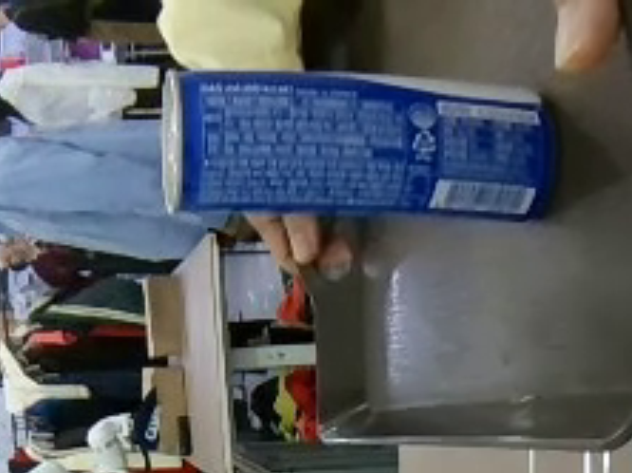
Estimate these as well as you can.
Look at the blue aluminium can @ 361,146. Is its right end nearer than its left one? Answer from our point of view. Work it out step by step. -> Ends: right 558,158; left 163,148
Axis, left to right (right, down, forward): [0.98, -0.01, 0.18]
Result: No
